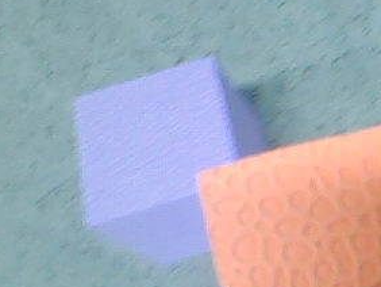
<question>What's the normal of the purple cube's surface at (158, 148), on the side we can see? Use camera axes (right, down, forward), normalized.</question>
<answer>[-0.42, -0.42, -0.80]</answer>
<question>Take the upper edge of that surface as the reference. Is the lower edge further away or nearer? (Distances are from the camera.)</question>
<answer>Nearer.</answer>
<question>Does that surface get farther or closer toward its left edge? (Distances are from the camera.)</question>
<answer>Farther.</answer>
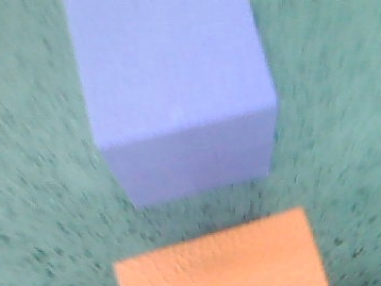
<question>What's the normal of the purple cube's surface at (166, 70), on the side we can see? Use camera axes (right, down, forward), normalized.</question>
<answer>[-0.10, -0.39, -0.92]</answer>
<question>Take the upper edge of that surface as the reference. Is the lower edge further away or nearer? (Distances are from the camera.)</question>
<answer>Nearer.</answer>
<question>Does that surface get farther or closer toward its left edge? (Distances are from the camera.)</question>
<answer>Farther.</answer>
